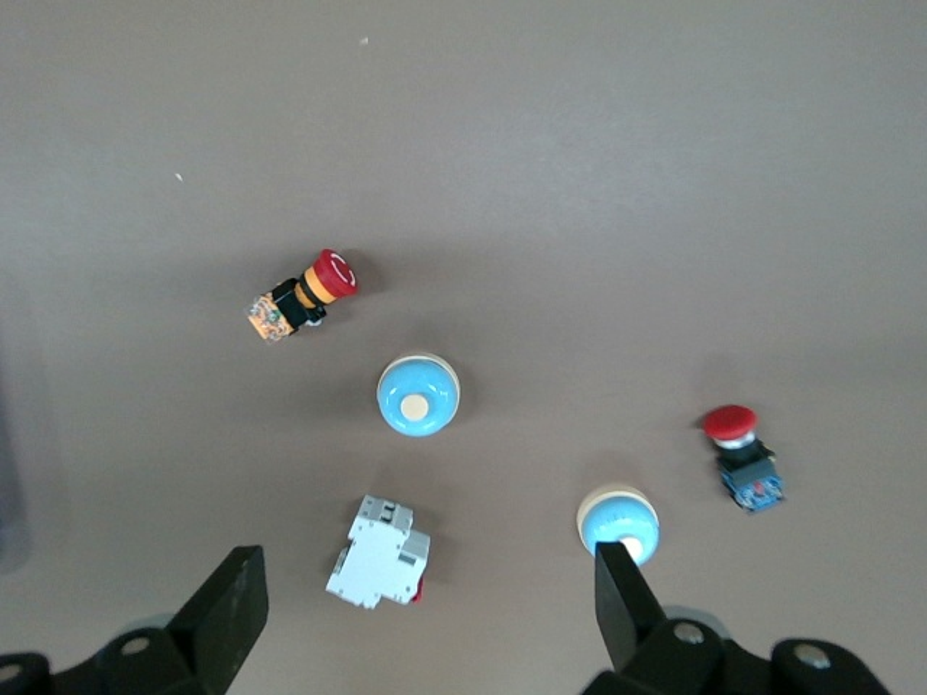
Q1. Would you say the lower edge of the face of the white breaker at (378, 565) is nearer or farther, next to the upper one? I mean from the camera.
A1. Farther

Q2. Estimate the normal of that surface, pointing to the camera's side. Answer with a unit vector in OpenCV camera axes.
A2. x=0.02, y=0.19, z=-0.98

